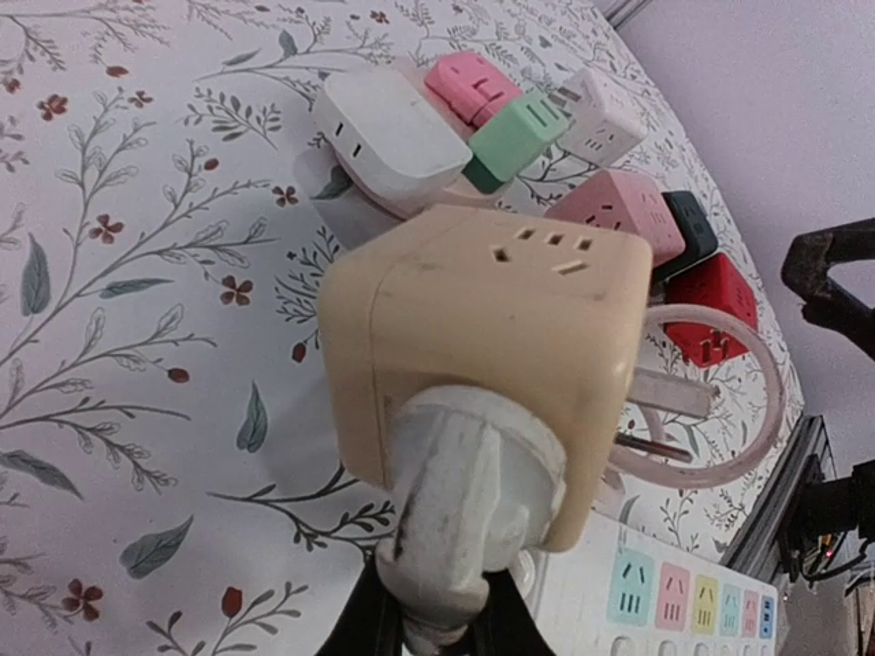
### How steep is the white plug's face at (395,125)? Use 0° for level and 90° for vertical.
4 deg

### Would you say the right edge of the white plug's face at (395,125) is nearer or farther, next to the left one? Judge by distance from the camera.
farther

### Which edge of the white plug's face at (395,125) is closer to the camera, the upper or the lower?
the lower edge

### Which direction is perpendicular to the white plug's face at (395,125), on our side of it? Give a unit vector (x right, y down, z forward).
(0.45, -0.36, -0.82)

